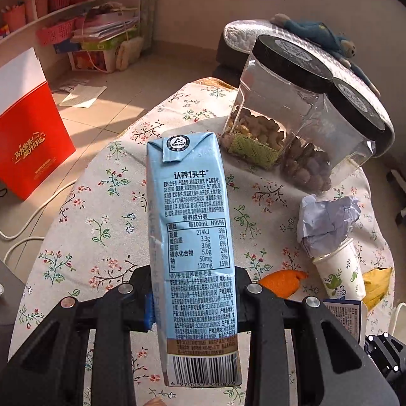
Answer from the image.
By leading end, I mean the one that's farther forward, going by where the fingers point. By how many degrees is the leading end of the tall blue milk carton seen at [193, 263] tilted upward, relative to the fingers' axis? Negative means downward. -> 59
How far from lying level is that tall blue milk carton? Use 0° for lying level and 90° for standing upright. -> 8°
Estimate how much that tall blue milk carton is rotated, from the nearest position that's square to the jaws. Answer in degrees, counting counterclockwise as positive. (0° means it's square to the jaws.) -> 6
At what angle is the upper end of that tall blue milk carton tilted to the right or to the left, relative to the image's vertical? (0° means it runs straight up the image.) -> left by 5°
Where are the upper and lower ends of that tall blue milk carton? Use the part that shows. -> [182, 134] and [204, 389]
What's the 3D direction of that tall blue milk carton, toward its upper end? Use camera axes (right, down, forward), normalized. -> [-0.10, -0.96, 0.27]
